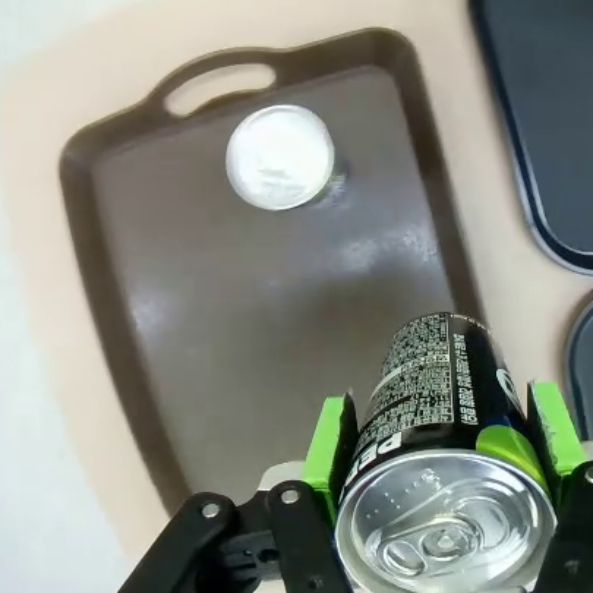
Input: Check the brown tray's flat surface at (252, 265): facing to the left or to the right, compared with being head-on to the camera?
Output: left
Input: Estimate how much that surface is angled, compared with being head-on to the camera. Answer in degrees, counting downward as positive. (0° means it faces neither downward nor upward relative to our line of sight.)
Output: 6
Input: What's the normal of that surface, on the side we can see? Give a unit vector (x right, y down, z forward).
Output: [-0.20, 0.16, -0.97]
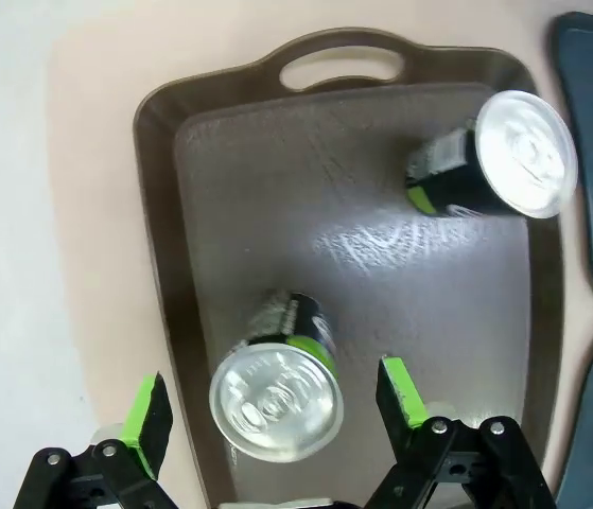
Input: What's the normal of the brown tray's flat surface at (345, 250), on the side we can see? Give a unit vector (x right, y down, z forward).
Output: [-0.01, 0.10, -1.00]
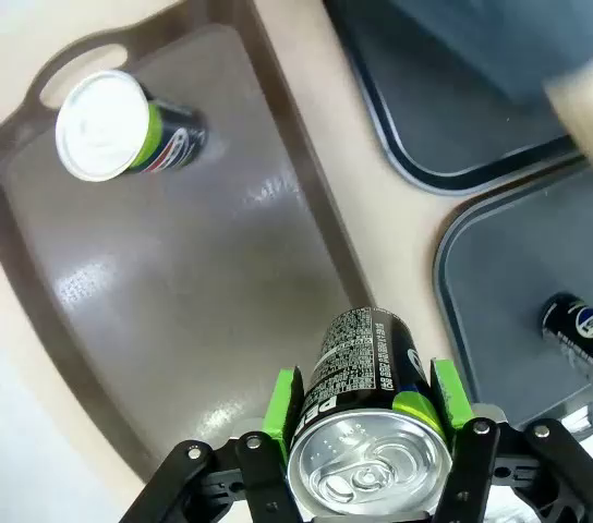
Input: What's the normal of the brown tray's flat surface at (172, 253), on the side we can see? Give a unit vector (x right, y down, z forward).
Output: [-0.02, 0.27, -0.96]
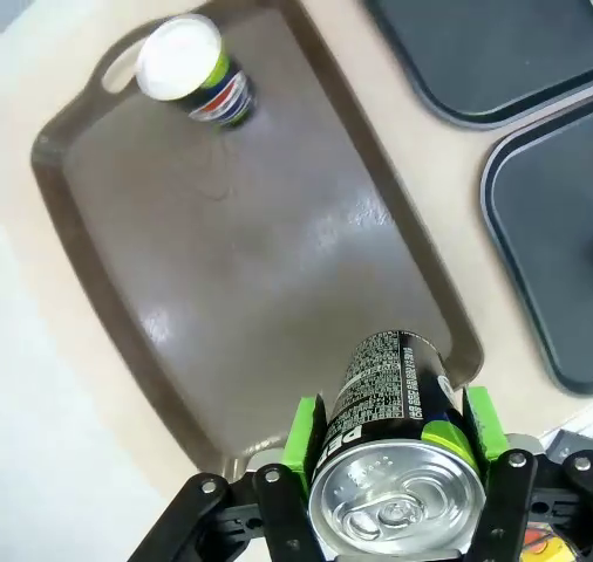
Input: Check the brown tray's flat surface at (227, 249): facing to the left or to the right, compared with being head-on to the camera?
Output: left
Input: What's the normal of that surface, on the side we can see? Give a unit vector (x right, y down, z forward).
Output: [-0.14, 0.19, -0.97]
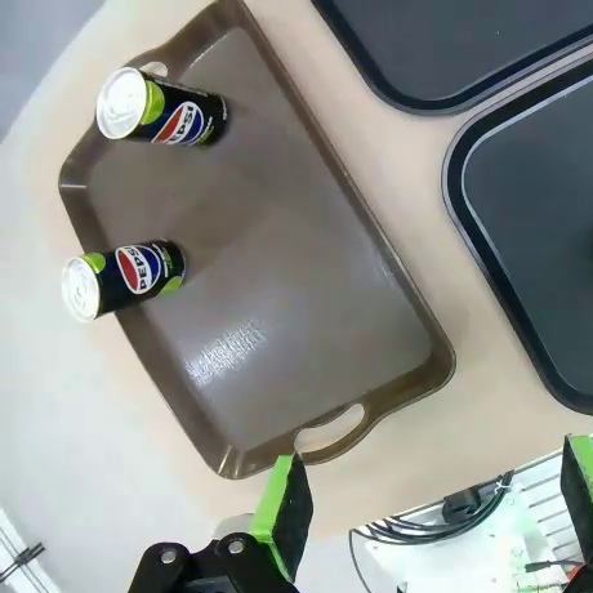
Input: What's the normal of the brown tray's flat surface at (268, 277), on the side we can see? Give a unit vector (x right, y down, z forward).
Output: [-0.40, 0.22, -0.89]
